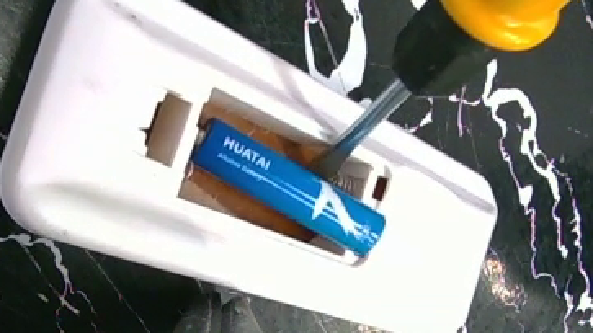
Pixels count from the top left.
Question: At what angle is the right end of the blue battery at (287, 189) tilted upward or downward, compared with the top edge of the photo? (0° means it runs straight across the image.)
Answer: Down by 29 deg.

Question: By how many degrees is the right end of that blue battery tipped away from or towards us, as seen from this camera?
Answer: Away by 25 deg.

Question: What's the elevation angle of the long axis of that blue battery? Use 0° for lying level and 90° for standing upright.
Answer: 14 deg.

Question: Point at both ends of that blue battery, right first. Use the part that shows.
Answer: (377, 240) and (199, 139)

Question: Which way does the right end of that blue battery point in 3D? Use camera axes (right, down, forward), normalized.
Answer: x=0.79, y=0.46, z=0.41

